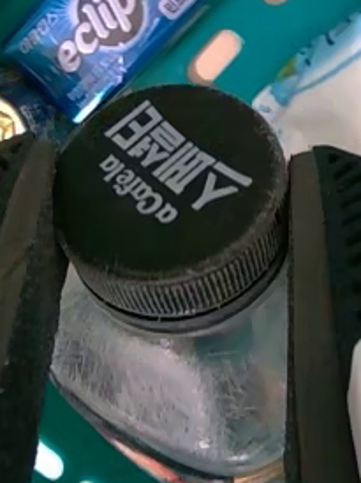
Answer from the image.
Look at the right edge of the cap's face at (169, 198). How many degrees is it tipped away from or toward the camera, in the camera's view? Toward by 14°.
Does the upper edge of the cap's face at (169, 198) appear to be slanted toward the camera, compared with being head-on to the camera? No.
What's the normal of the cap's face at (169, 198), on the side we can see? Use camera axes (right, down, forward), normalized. (-0.20, -0.46, -0.87)
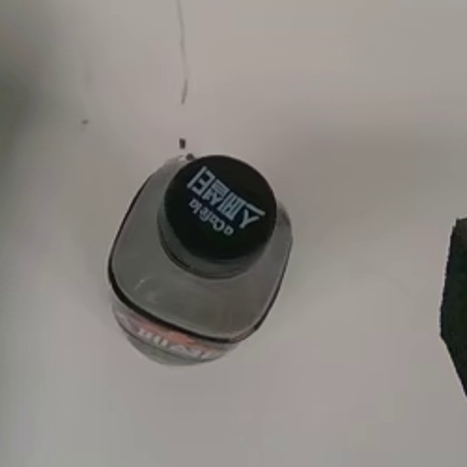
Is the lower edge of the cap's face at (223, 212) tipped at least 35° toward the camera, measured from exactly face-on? No.
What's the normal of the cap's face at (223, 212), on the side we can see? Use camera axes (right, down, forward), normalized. (0.17, -0.30, -0.94)
